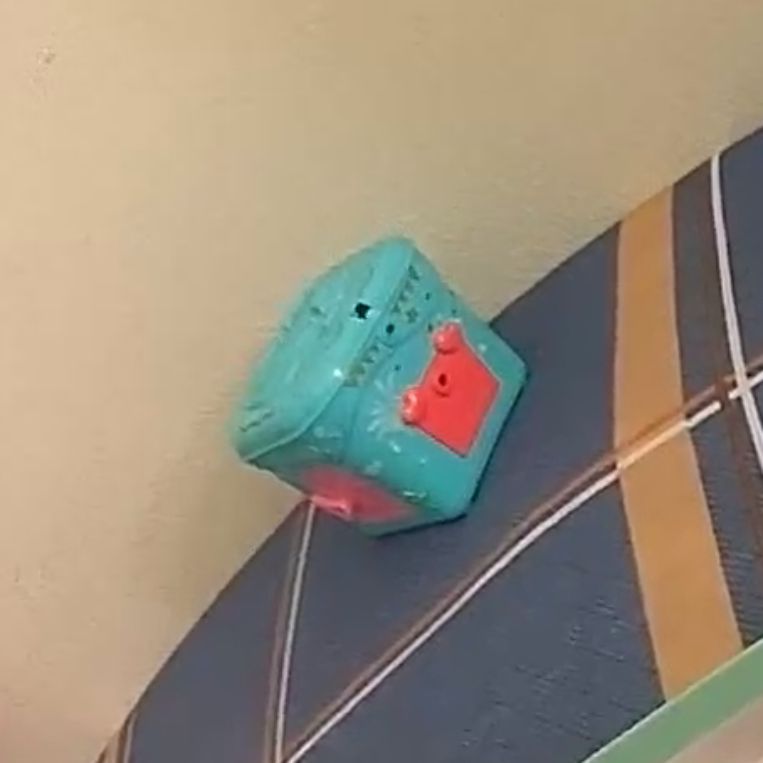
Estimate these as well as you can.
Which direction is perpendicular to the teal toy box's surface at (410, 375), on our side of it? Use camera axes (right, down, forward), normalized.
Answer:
(0.57, -0.12, -0.81)
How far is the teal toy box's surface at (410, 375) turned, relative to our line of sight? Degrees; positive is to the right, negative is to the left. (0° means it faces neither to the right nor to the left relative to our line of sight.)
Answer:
37
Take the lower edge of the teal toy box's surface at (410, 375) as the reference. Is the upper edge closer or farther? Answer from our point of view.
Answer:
farther
